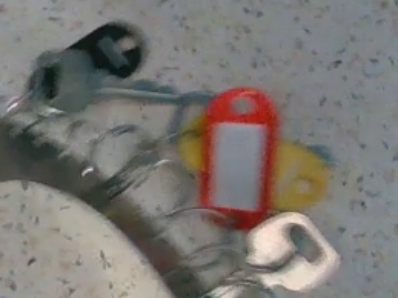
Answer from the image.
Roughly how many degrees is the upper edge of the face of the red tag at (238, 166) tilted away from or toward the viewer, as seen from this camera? Away by 6°
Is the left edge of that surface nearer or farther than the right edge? Nearer
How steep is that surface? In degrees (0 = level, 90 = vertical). 5°
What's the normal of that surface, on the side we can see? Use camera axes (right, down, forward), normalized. (0.09, -0.14, -0.99)
